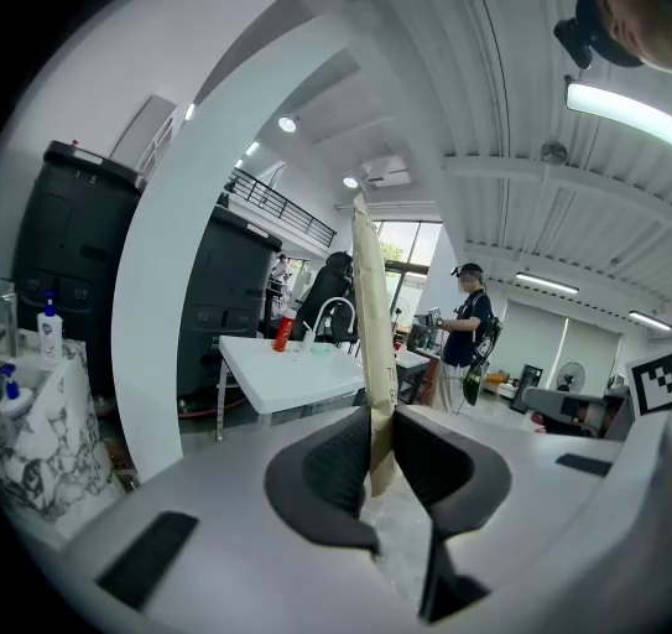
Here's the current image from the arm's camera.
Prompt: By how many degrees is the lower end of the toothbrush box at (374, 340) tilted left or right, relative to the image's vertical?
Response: 6° right

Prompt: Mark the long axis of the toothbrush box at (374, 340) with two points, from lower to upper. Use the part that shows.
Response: (391, 494) and (361, 193)

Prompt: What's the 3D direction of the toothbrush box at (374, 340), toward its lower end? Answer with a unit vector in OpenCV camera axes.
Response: [0.06, 0.98, -0.19]

